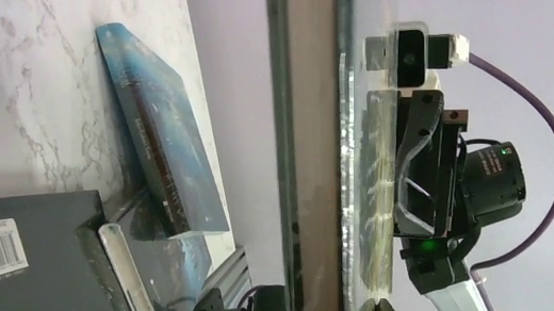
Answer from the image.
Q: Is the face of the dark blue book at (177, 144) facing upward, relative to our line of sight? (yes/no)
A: Yes
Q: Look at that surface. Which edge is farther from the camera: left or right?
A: The right edge
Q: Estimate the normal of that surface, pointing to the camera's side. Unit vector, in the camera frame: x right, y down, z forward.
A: [0.94, -0.32, -0.13]
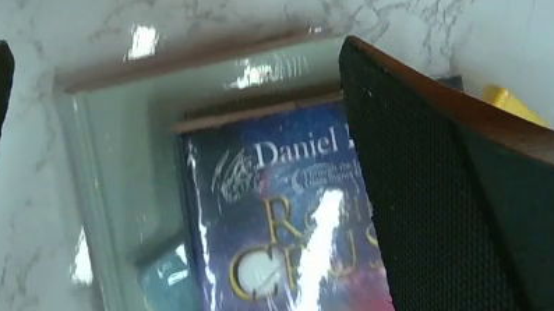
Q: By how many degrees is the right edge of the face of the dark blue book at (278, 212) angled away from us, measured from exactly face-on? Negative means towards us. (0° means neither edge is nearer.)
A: 21
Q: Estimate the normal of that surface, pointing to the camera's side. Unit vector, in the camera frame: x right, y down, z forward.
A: [0.34, 0.20, -0.92]
